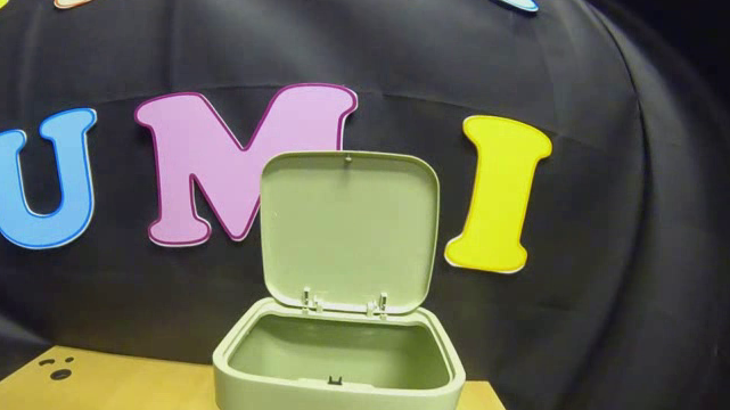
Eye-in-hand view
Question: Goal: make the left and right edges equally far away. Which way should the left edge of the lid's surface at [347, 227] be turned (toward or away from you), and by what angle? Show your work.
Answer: Normal (right, down, forward): x=0.01, y=0.07, z=-1.00
Result: Turn it 2° toward me.

